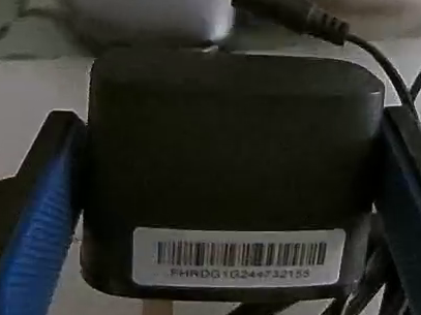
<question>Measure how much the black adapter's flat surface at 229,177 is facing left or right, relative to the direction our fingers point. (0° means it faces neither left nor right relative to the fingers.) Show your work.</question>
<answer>Normal (right, down, forward): [0.03, 0.11, -0.99]
Fingers: [0.02, -0.54, 0.84]
Result: 3° right</answer>
